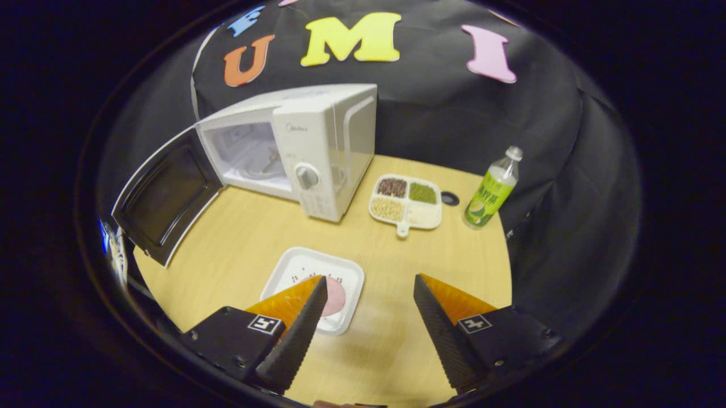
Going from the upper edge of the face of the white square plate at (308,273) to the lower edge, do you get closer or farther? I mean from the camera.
closer
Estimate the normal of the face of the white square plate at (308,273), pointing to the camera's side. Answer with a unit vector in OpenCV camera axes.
x=-0.01, y=-0.71, z=-0.71
